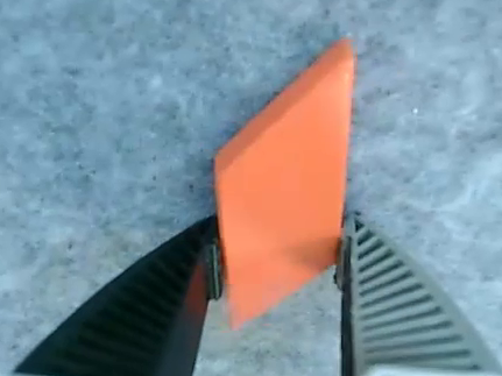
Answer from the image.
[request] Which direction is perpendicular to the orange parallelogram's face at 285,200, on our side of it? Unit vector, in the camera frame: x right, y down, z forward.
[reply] (0.02, 0.58, -0.81)
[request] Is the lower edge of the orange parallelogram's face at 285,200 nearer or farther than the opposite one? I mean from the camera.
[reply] Farther.
